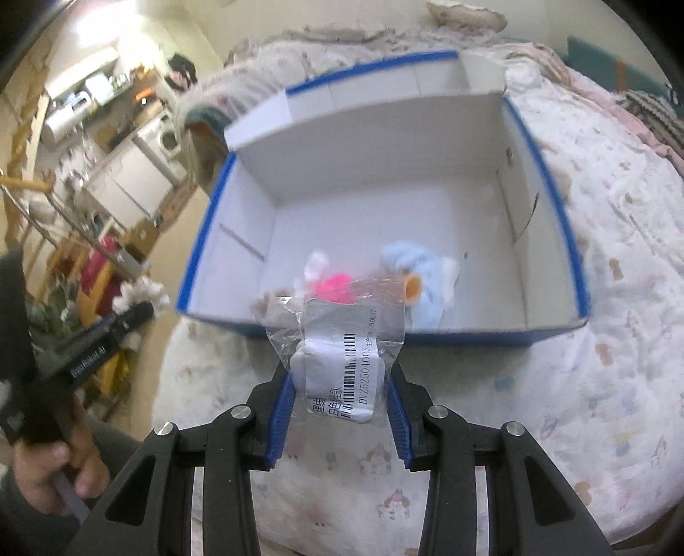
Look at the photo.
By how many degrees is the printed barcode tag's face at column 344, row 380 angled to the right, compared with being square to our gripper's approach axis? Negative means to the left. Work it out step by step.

Normal (right, down, forward): [-0.08, 0.10, -0.99]
Fingers: [-0.01, -0.19, 0.98]
Result: -5

